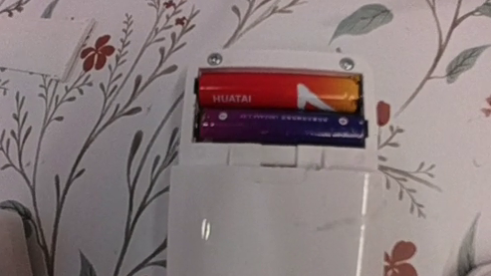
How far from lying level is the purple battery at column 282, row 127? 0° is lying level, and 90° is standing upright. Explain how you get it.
Ends: right column 367, row 134; left column 197, row 125
Axis, left to right (right, down, forward): x=0.99, y=0.04, z=-0.11
Up: x=-0.08, y=-0.28, z=-0.96
Result: 1 deg
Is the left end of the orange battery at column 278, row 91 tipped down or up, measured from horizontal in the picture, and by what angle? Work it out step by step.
Ends: left column 196, row 92; right column 360, row 94
Result: 1 deg up
